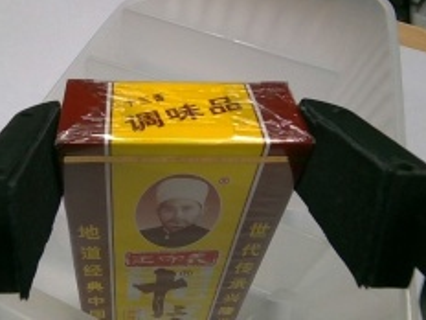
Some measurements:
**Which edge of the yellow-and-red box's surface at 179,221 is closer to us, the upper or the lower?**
upper

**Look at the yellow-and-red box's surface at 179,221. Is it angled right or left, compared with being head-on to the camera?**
right

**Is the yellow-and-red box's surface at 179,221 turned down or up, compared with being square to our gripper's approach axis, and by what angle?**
down by 15°

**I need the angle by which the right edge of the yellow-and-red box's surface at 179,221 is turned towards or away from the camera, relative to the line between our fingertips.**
away by 2°

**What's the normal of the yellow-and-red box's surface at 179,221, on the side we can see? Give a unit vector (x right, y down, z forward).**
x=0.17, y=0.66, z=-0.73

